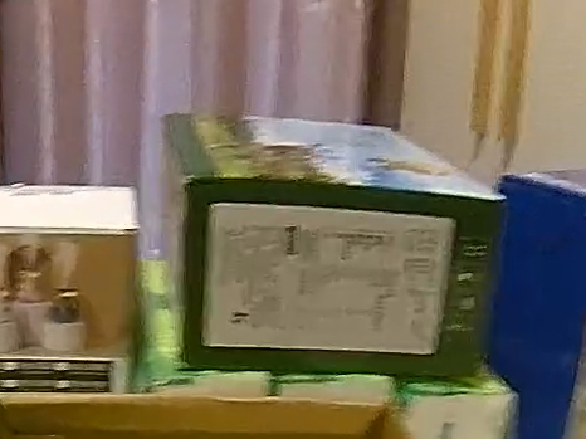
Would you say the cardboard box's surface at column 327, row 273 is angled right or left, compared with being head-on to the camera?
right
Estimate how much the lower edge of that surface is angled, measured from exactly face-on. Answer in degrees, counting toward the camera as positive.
-17
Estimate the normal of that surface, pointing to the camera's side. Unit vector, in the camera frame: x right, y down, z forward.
[0.17, 0.23, -0.96]
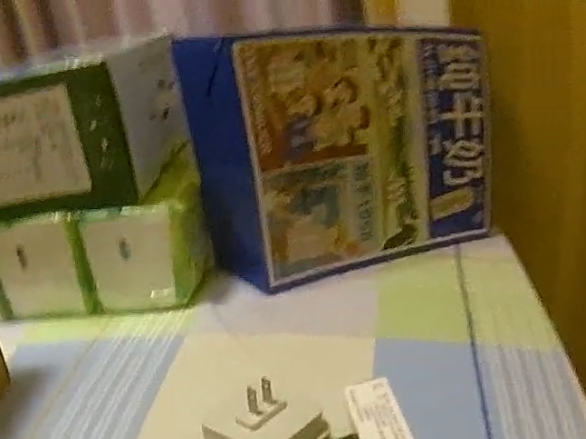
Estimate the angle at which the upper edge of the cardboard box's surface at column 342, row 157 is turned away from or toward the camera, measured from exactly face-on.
toward the camera by 12 degrees
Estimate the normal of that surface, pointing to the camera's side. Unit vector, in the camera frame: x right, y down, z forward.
[0.56, 0.23, -0.80]
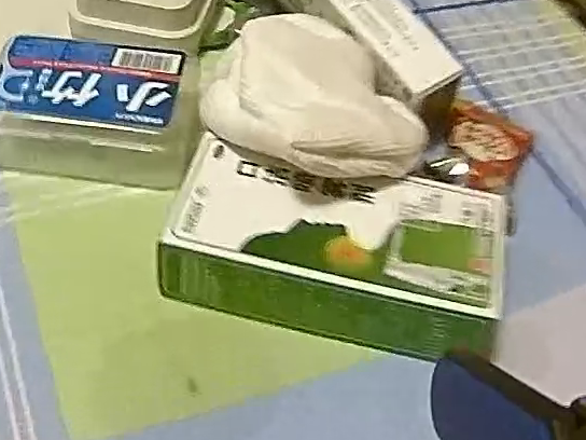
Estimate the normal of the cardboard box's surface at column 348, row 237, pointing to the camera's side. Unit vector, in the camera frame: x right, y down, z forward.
[0.11, -0.62, -0.77]
